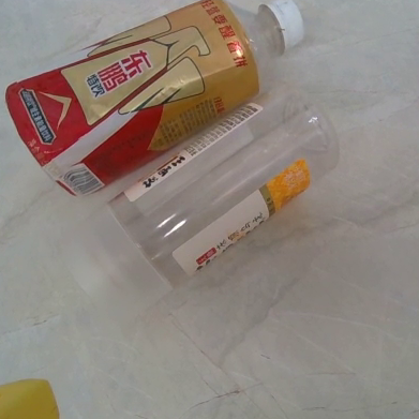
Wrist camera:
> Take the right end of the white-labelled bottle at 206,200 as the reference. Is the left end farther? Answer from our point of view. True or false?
false
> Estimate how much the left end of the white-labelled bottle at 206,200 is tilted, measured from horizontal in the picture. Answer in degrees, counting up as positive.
-39
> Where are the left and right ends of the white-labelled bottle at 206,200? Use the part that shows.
88,294 and 321,109
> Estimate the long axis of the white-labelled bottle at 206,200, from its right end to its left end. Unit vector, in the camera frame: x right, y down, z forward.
[-0.77, 0.62, -0.12]
